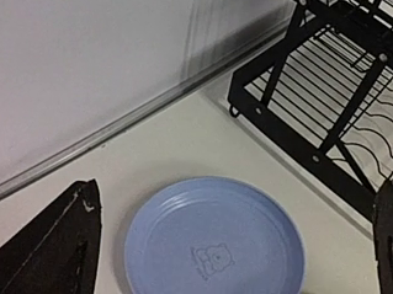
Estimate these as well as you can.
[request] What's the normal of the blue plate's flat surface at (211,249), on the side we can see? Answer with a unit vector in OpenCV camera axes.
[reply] x=0.10, y=-0.48, z=-0.87
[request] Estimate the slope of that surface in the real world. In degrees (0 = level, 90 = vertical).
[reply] 2°.
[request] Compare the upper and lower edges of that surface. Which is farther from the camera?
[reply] The upper edge.
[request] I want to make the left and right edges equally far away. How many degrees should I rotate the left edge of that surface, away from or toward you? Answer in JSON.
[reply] {"turn": "away", "degrees": 7}
